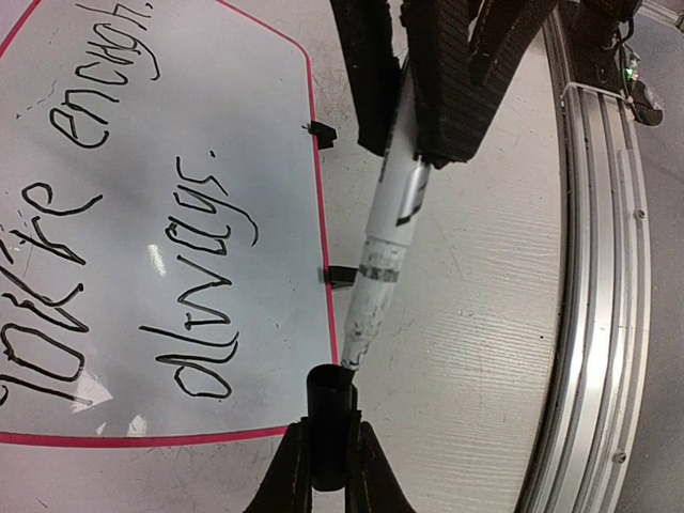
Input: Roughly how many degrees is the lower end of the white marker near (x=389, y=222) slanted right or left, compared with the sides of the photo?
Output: 12 degrees left
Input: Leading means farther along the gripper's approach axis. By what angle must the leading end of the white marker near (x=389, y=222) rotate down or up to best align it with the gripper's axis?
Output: Turn it 74 degrees down
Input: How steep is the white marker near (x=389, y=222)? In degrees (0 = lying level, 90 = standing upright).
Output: 26 degrees
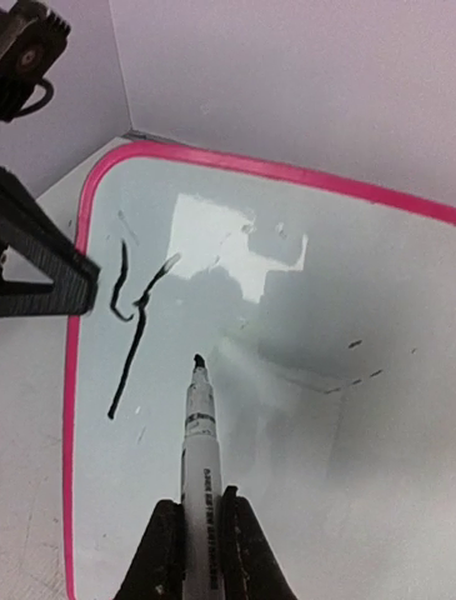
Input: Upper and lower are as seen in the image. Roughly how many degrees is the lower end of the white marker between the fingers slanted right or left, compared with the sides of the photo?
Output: 1 degree right
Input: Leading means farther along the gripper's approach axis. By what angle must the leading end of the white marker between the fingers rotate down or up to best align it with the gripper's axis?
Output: Turn it 3 degrees down
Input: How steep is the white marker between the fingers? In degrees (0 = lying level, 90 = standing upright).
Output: 22 degrees
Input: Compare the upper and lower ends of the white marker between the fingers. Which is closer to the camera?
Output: Lower
